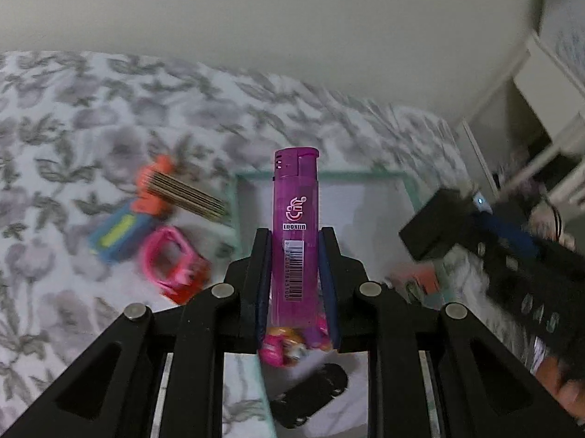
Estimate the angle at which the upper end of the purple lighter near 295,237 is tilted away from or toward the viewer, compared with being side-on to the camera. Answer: away by 3 degrees
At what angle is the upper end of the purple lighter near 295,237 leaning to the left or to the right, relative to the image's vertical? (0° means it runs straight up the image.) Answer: right by 2 degrees
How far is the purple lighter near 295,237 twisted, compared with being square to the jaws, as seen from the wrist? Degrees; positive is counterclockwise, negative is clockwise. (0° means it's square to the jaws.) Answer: -3
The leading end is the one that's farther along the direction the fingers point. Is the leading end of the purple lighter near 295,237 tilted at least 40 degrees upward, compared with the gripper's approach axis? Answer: yes
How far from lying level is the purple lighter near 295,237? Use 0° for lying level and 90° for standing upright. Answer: 19 degrees
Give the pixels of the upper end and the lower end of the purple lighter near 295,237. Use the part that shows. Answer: 299,147 and 291,327
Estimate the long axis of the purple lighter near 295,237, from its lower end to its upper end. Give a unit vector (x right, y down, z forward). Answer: (0.04, -0.99, 0.11)
